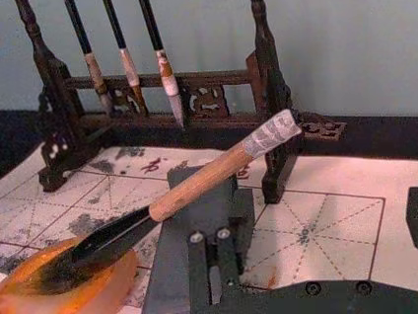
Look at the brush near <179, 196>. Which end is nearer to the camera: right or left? Right.
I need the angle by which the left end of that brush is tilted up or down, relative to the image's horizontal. 35 degrees down.
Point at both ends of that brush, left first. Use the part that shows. <20, 306> and <294, 117>
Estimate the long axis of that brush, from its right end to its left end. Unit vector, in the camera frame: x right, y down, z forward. [-0.72, 0.50, 0.49]
